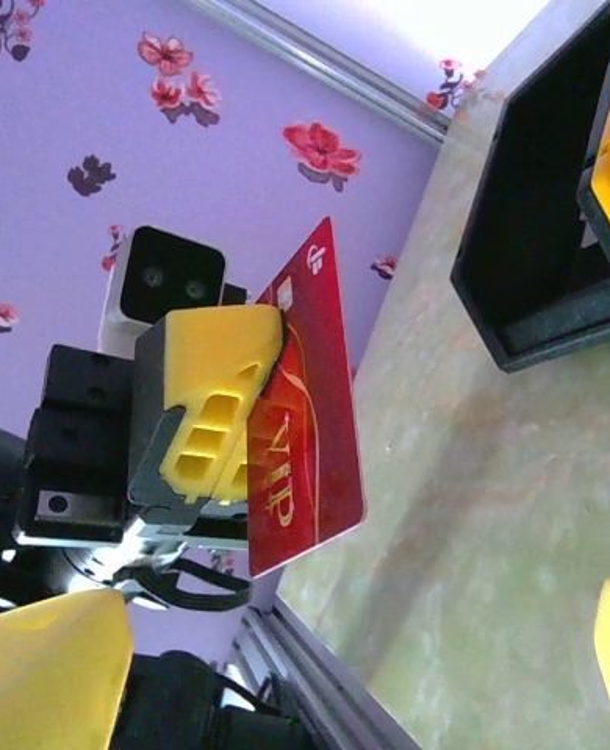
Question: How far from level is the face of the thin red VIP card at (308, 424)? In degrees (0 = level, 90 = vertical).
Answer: 19°

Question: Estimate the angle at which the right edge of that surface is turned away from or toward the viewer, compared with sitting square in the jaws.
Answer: 55° toward the viewer

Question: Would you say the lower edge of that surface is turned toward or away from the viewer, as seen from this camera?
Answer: toward the viewer

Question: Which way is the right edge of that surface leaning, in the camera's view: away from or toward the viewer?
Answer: toward the viewer

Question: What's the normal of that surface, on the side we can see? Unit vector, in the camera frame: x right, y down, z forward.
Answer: x=-0.87, y=-0.19, z=-0.45

